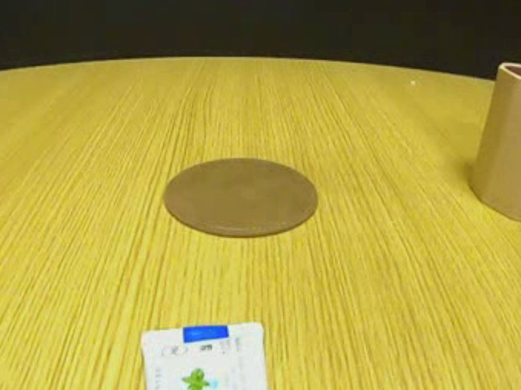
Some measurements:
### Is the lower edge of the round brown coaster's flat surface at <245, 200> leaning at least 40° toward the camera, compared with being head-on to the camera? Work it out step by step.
Normal (right, down, forward): x=0.04, y=-0.85, z=-0.53
Result: Yes.

